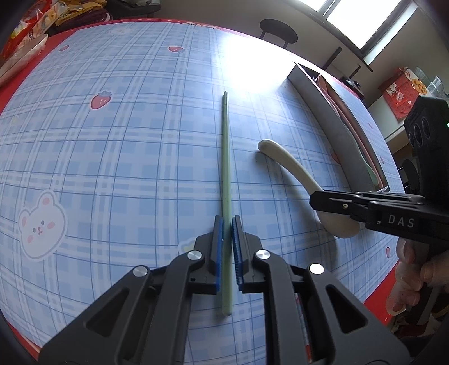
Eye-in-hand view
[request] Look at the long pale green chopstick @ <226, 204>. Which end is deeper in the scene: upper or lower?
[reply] Upper.
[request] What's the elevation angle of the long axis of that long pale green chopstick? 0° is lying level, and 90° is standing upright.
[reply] 3 deg.
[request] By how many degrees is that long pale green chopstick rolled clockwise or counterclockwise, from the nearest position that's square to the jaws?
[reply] 0 deg.
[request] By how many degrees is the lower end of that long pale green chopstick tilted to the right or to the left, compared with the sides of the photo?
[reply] 1 deg right.
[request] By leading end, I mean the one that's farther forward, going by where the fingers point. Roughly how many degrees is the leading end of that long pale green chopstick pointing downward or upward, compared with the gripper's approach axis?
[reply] 47 deg up.
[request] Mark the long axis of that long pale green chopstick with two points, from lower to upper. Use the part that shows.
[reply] <227, 315> and <225, 91>
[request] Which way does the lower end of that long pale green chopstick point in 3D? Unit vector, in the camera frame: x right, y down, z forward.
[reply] x=0.00, y=0.89, z=-0.45
